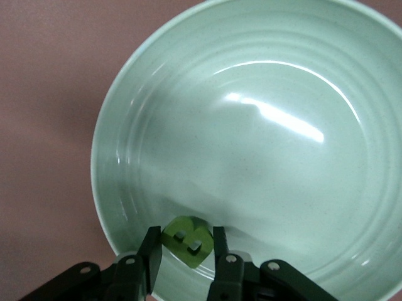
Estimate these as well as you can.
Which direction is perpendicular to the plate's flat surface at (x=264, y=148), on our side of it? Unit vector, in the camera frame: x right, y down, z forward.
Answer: (-0.11, 0.16, -0.98)
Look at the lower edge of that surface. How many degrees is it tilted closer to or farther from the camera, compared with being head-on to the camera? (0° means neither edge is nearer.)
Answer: 9° farther
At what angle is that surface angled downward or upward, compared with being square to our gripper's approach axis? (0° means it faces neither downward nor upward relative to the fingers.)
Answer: 3° down
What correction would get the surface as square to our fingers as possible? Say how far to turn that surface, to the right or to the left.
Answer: turn it 6° right
